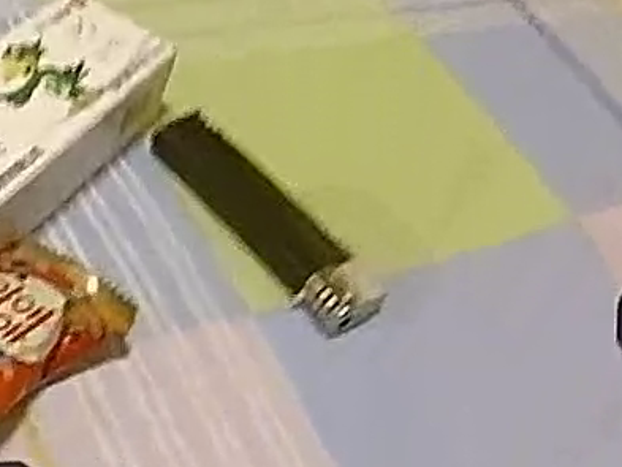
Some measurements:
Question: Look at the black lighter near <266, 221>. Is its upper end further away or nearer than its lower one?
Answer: Further away.

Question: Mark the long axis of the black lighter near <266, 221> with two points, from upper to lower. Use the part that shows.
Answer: <163, 119> and <365, 325>

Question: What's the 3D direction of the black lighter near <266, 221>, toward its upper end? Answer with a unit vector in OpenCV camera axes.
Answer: (-0.69, -0.66, 0.30)

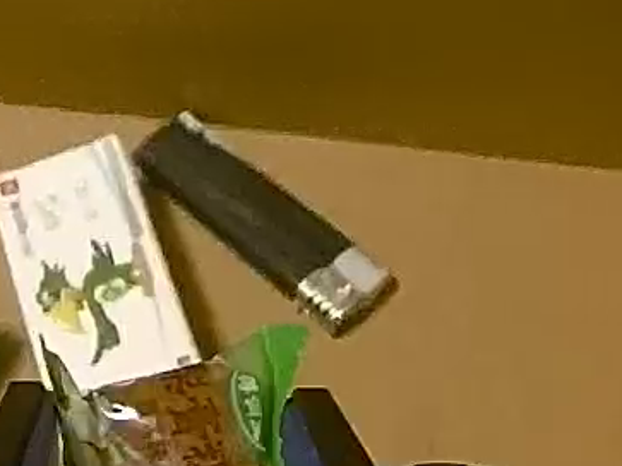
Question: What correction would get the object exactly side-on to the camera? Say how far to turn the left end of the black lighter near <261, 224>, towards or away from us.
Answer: Turn it towards us by 21°.

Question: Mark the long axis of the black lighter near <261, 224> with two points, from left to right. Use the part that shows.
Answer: <148, 133> and <375, 316>

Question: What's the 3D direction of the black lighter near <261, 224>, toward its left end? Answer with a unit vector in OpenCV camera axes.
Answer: (-0.74, -0.59, 0.32)

